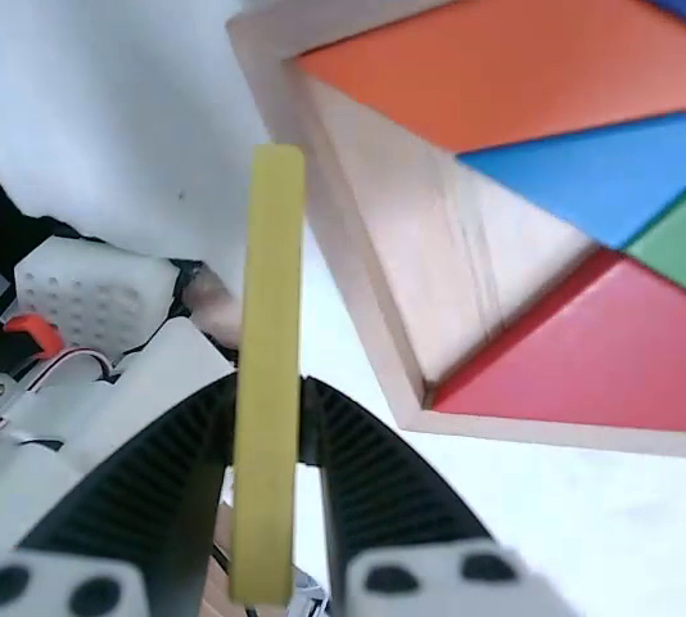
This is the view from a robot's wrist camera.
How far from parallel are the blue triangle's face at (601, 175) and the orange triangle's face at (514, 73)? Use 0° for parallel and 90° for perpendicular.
2°.

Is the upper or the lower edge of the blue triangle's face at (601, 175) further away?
The lower edge.

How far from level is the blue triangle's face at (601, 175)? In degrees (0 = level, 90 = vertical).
2°.

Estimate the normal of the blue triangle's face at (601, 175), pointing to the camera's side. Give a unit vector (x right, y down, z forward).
x=-0.32, y=0.60, z=-0.73

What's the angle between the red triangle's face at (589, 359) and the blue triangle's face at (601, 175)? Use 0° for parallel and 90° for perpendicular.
2°.

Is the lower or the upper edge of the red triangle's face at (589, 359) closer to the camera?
The upper edge.

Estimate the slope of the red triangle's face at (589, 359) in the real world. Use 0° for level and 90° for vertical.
3°.

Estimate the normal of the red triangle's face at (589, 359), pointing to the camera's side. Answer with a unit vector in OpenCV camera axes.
x=-0.29, y=0.62, z=-0.73

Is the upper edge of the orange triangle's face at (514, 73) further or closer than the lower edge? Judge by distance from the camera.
Closer.

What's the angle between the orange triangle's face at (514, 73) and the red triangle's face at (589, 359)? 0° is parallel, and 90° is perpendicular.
3°.

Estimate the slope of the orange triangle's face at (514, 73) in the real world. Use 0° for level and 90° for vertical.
0°.

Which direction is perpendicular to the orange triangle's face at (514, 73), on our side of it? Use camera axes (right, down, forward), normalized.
x=-0.33, y=0.62, z=-0.71

